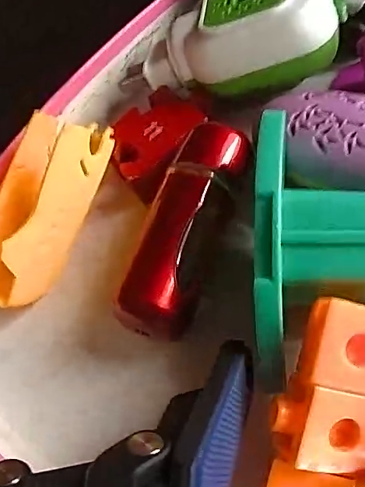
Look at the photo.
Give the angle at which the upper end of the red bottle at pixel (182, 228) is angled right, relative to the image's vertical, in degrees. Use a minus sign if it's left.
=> 19
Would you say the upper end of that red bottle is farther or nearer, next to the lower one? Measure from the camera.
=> farther
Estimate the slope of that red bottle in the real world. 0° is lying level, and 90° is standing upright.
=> 4 degrees
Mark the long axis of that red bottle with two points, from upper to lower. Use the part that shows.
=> (222, 122) and (148, 335)
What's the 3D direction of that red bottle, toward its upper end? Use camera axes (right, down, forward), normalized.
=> [0.31, -0.89, 0.34]
